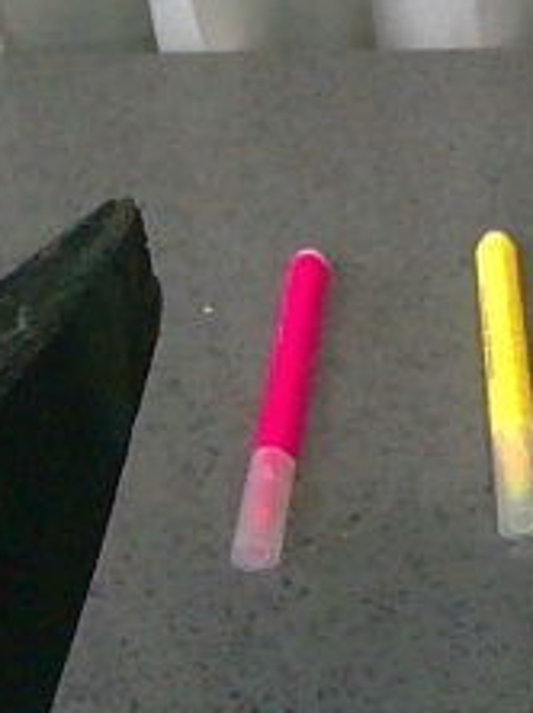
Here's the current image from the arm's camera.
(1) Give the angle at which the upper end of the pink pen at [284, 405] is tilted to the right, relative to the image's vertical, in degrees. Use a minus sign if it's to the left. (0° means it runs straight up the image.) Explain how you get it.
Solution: Ends: upper [313, 251]; lower [253, 570]
Result: 11
